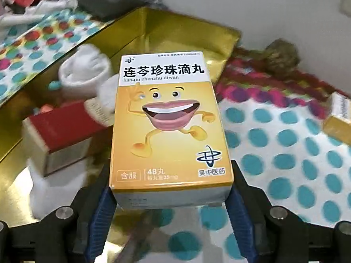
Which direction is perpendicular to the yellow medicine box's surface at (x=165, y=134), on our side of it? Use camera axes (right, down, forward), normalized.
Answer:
x=0.02, y=-0.54, z=-0.84
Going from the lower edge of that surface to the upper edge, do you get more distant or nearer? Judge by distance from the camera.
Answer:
More distant.
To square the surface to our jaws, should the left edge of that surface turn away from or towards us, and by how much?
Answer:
0 degrees.
